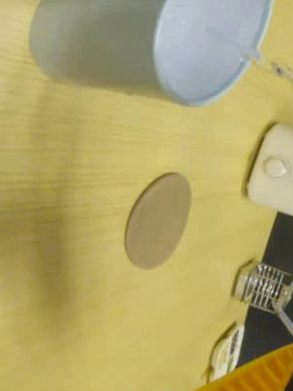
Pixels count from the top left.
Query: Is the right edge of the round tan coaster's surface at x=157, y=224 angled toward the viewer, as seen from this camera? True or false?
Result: false
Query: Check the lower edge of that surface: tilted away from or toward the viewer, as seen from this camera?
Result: away
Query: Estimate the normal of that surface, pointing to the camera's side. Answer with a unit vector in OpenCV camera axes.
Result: x=0.73, y=0.31, z=-0.61
